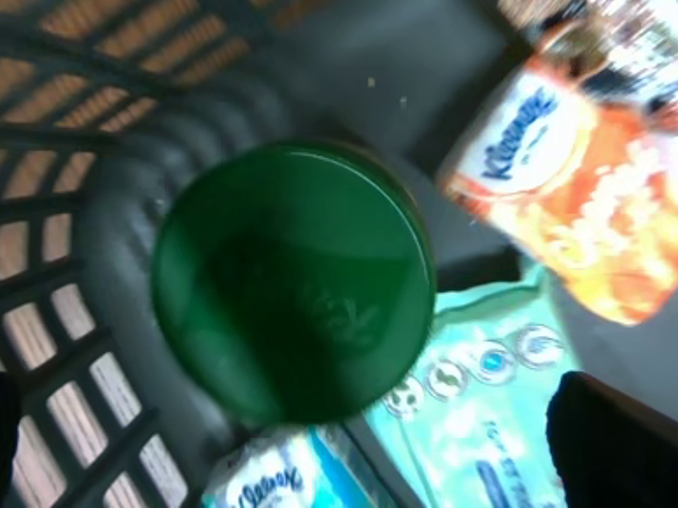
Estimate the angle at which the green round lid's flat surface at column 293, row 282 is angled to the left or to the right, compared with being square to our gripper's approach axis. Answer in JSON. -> {"direction": "left", "degrees": 11}
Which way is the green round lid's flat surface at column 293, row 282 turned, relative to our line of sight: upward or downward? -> Down.
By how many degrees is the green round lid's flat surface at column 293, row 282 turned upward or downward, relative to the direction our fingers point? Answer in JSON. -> {"direction": "up", "degrees": 20}
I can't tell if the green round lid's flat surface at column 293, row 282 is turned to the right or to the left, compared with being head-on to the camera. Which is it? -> Left.
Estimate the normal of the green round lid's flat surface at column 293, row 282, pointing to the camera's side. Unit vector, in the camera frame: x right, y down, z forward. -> [-0.08, 0.21, -0.97]
